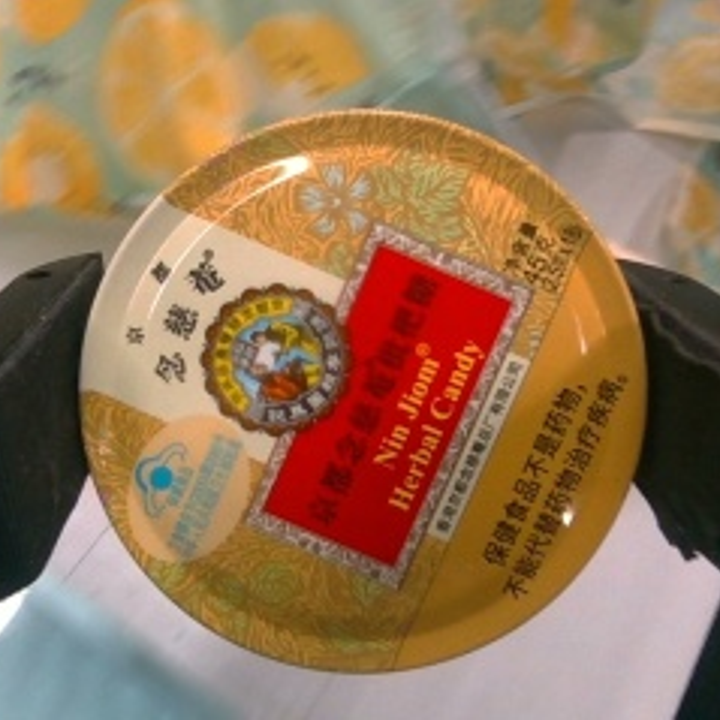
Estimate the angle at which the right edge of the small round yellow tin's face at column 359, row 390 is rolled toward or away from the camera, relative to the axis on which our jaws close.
toward by 3°

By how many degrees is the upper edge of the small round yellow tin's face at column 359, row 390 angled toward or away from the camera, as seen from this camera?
toward by 6°

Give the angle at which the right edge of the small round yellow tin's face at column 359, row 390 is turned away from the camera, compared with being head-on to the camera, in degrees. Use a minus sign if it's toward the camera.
2

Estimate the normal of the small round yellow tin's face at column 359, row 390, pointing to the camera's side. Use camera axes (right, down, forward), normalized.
[0.04, 0.05, -1.00]

